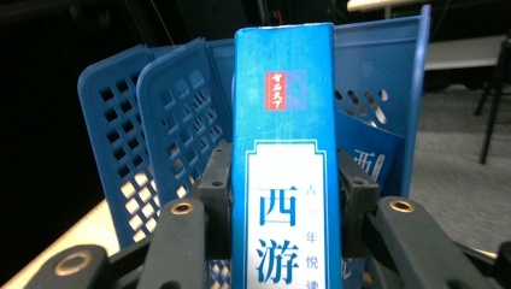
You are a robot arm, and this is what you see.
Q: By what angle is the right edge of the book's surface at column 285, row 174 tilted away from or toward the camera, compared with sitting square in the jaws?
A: 6° toward
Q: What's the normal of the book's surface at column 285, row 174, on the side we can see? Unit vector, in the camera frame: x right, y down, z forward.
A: x=-0.10, y=-0.13, z=-0.99
